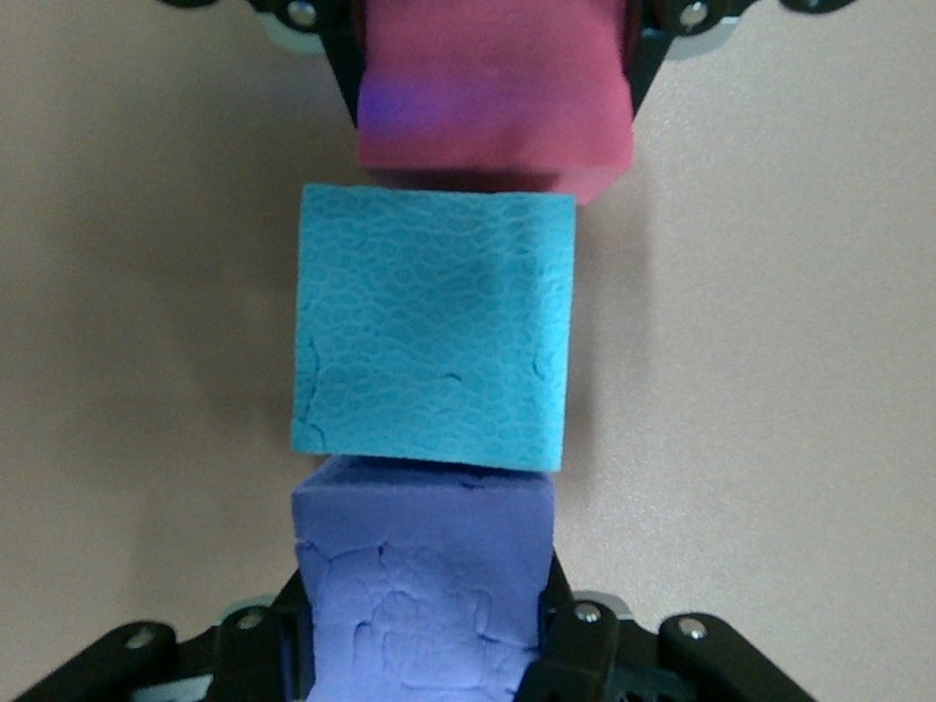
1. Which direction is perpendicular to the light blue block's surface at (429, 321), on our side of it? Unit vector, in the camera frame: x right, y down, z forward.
x=-0.05, y=0.02, z=-1.00
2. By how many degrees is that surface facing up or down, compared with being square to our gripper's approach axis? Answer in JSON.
{"direction": "up", "degrees": 5}
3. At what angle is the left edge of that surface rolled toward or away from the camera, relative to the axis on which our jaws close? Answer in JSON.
{"direction": "away", "degrees": 3}
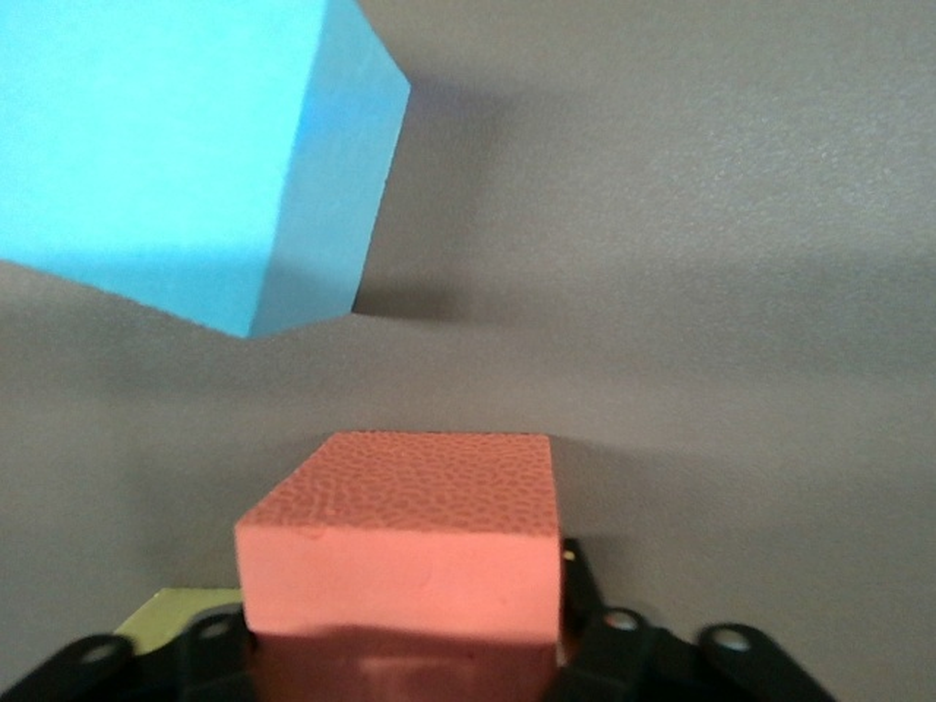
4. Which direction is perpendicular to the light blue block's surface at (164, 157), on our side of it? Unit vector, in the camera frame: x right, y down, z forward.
x=-0.07, y=0.16, z=-0.99
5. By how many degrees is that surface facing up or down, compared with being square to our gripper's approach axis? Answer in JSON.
{"direction": "down", "degrees": 3}
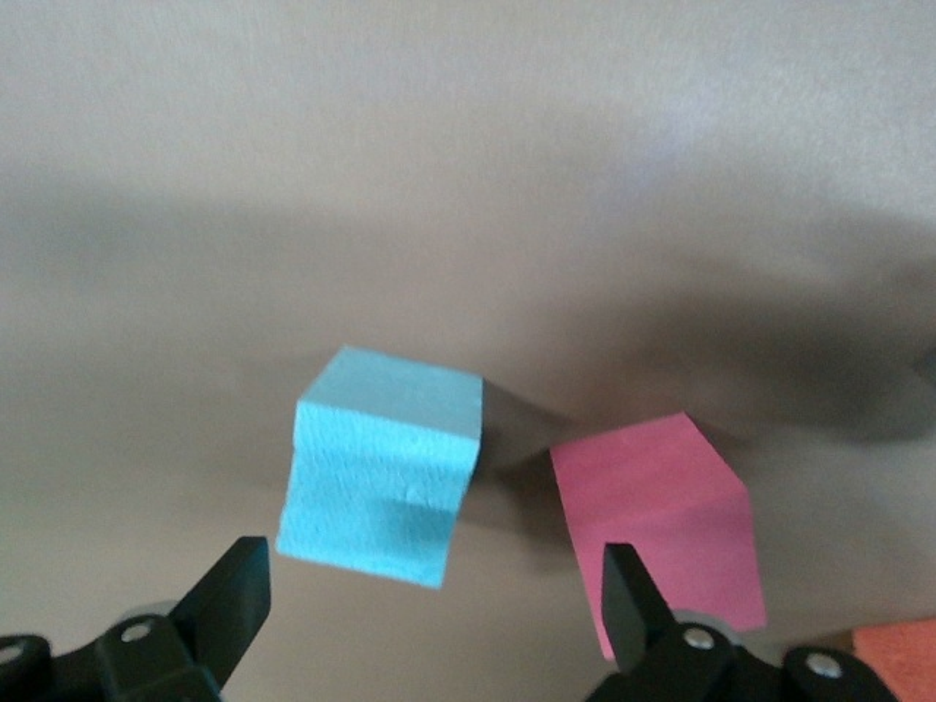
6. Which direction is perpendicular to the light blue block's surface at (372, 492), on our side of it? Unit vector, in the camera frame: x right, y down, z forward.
x=-0.03, y=0.26, z=-0.97
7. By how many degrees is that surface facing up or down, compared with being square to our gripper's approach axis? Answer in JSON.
{"direction": "down", "degrees": 11}
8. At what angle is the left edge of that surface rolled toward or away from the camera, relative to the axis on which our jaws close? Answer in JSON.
{"direction": "away", "degrees": 1}
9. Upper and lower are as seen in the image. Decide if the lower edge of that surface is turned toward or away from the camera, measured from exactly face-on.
away
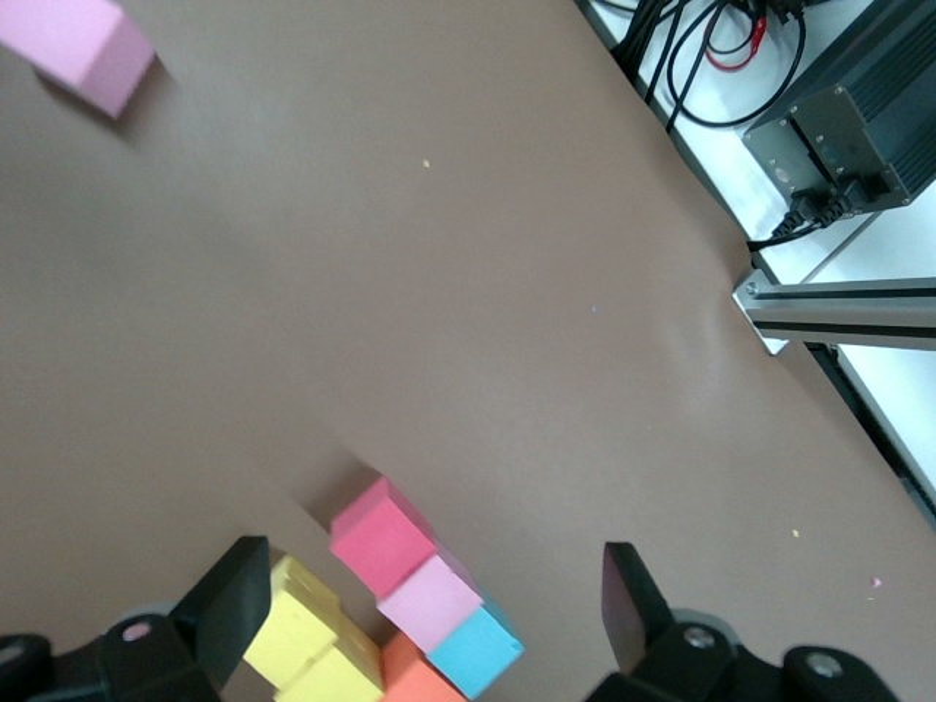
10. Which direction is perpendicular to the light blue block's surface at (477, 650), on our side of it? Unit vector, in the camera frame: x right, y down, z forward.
x=0.23, y=0.07, z=-0.97
